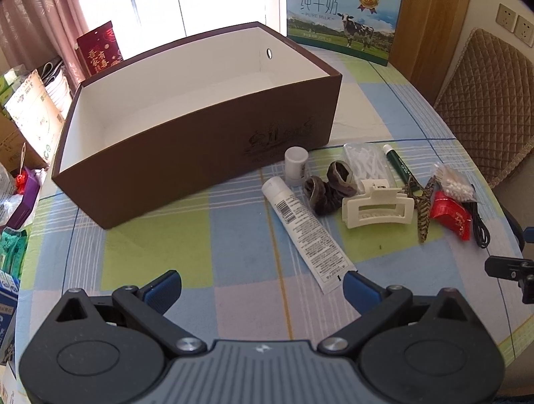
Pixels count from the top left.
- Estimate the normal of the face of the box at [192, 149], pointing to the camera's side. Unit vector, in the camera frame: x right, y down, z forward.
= x=0.41, y=0.77, z=-0.49
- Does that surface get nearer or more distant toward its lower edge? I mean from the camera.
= more distant
